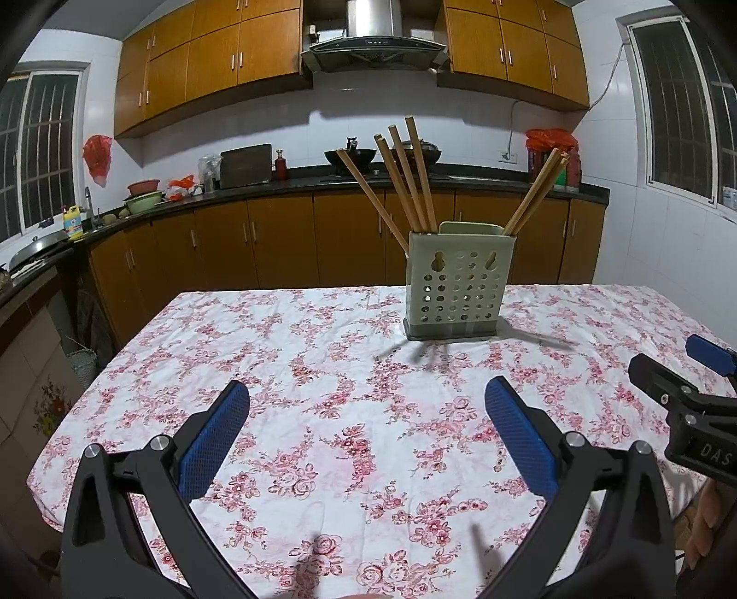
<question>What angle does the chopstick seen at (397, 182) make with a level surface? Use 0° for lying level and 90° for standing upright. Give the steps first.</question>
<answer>Ends: upper (377, 133); lower (416, 231)
Axis, lower to upper (right, down, forward): [-0.38, -0.67, -0.64]
Up: [-0.02, -0.89, -0.46]
Result: 63 degrees.</answer>
